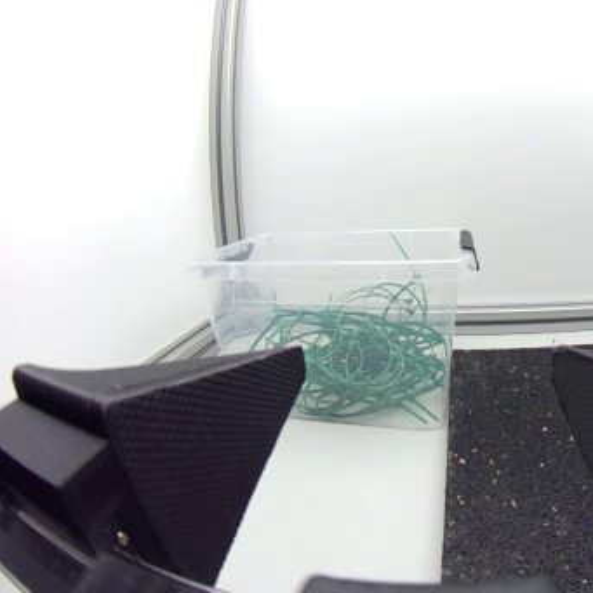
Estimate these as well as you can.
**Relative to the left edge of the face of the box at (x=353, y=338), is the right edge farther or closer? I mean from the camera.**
closer

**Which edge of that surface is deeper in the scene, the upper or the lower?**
lower

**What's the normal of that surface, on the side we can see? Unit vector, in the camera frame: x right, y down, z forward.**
x=-0.39, y=0.42, z=-0.82

